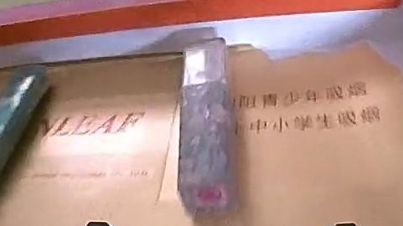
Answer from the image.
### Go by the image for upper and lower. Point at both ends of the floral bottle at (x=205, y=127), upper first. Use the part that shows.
(x=204, y=39) and (x=207, y=216)

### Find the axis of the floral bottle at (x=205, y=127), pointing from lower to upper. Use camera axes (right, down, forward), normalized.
[-0.01, -0.77, 0.64]

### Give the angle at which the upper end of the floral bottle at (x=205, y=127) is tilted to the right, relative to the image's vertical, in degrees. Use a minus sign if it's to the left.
-1

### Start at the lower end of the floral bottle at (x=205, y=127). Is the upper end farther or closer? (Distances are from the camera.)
Farther

